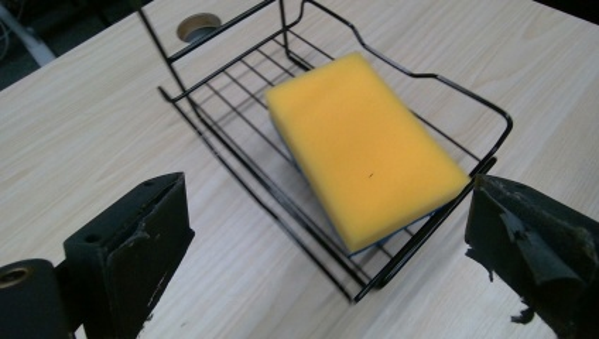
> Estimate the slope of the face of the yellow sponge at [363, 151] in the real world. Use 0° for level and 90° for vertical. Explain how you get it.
Normal (right, down, forward): x=-0.08, y=-0.48, z=-0.88
Up: x=-0.07, y=-0.46, z=-0.89
Result: 1 degree
